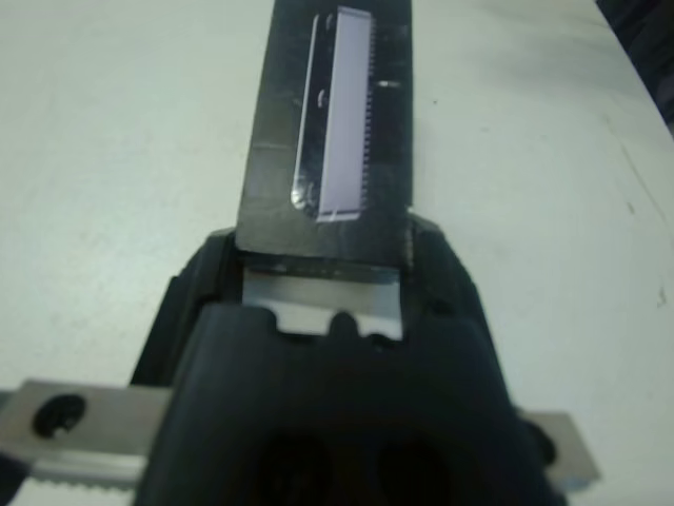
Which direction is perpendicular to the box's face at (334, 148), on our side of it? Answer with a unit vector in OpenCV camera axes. [0.06, -0.28, -0.96]
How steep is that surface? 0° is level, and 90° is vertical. 12 deg
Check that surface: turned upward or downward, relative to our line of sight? up
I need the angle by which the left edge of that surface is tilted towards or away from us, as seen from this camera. towards by 4 deg
